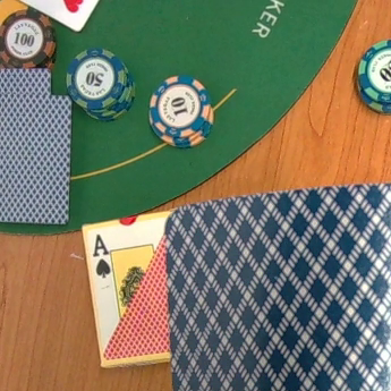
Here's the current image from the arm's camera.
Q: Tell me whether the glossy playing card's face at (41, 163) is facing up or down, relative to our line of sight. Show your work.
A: Normal (right, down, forward): x=-0.36, y=-0.16, z=-0.92
Result: Up
